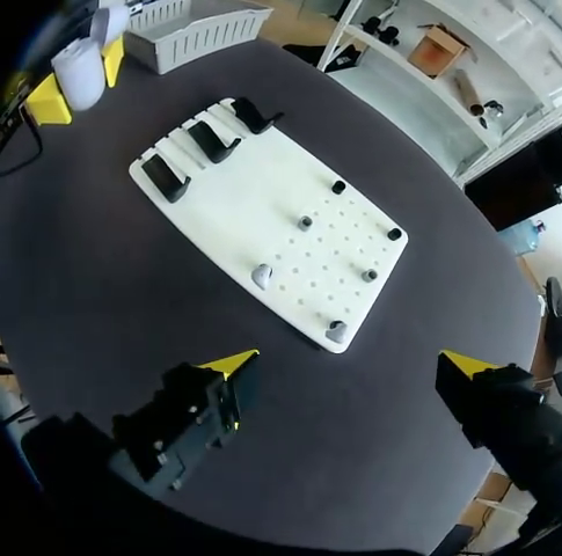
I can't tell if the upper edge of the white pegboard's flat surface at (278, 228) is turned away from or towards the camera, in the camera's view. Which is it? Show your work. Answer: Normal (right, down, forward): (0.15, -0.21, -0.97)
Result: away from the camera
